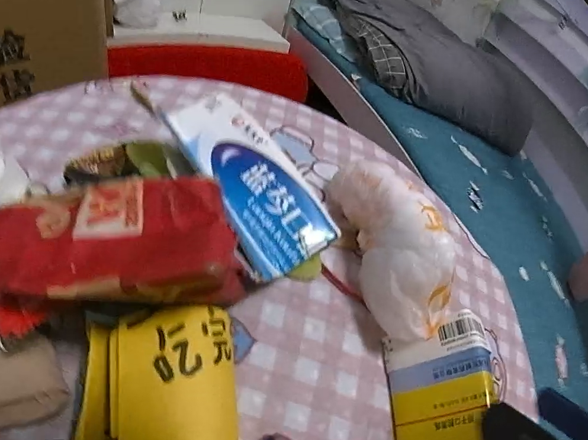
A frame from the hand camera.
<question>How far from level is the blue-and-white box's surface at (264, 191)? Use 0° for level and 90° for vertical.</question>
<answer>26°.</answer>
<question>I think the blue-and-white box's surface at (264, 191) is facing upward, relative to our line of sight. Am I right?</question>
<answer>Yes.</answer>
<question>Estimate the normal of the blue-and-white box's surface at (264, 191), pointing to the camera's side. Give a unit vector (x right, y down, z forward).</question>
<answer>x=0.17, y=-0.29, z=-0.94</answer>
